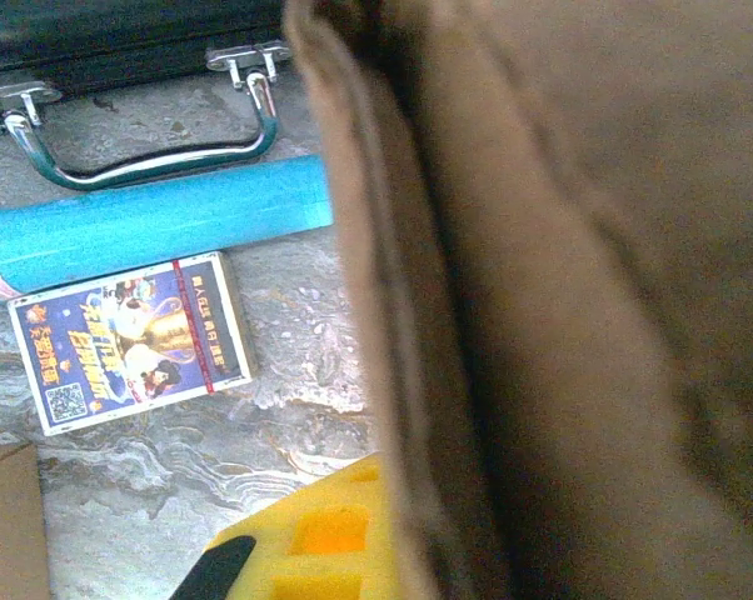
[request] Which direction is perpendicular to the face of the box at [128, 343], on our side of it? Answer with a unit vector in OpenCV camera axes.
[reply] x=0.08, y=0.00, z=-1.00
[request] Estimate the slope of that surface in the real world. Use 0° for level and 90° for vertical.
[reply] 1°.
